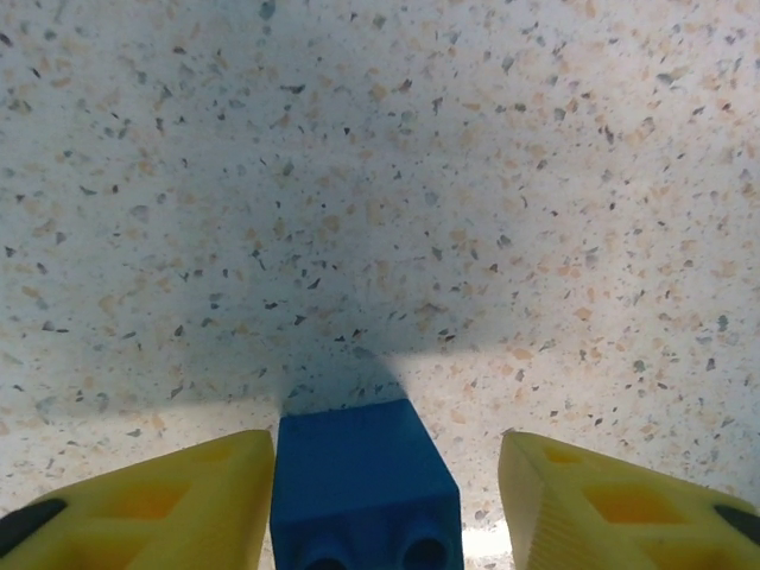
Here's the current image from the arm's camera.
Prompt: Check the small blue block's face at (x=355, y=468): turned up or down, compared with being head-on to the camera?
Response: Up.

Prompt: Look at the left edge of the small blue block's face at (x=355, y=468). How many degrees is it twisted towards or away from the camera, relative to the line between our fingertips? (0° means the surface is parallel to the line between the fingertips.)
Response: Away from the camera by 4 deg.

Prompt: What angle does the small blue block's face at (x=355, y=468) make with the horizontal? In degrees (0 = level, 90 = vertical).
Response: 88 deg.

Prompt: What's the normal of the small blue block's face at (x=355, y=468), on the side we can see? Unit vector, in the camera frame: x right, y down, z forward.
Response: (-0.07, -0.98, -0.19)

